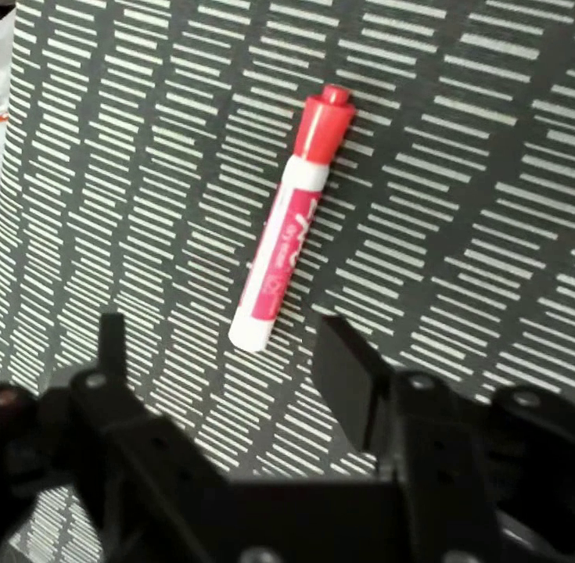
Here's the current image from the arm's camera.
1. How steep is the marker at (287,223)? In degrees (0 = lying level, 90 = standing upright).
1 degree
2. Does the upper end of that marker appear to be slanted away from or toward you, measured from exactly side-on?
Toward
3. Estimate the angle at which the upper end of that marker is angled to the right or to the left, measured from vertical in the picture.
20 degrees right
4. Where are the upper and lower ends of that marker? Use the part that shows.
(337,85) and (242,349)
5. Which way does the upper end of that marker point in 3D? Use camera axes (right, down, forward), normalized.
(0.31, -0.84, -0.45)
